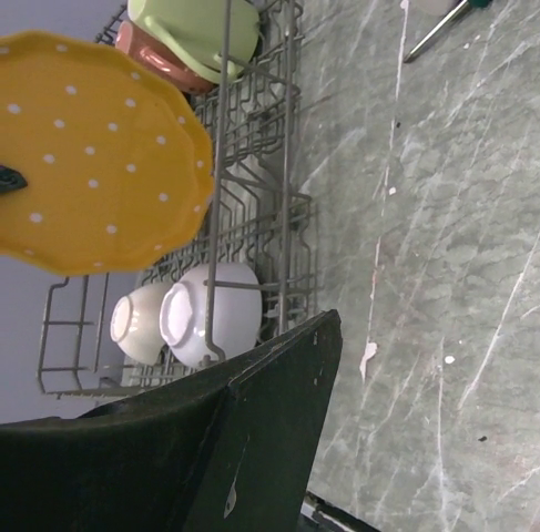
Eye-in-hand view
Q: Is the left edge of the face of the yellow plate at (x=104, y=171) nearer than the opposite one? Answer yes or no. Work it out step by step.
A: Normal (right, down, forward): x=0.38, y=-0.08, z=-0.92
Result: Yes.
